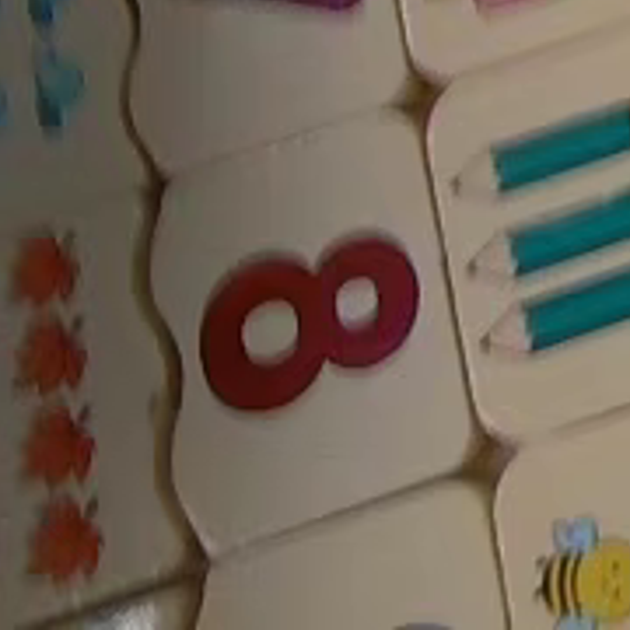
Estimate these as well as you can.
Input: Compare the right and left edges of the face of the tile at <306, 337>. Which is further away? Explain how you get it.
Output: Normal (right, down, forward): x=-0.44, y=-0.02, z=-0.90
Result: Left
